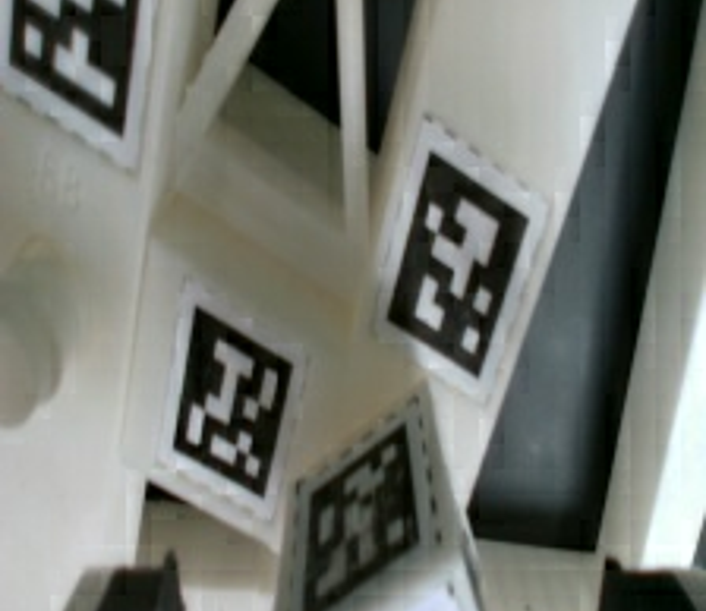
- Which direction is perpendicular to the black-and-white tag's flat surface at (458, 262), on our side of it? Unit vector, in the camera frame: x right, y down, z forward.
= x=-0.03, y=0.39, z=-0.92
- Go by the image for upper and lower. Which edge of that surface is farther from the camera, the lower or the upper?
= the lower edge
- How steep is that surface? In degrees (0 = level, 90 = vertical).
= 2°
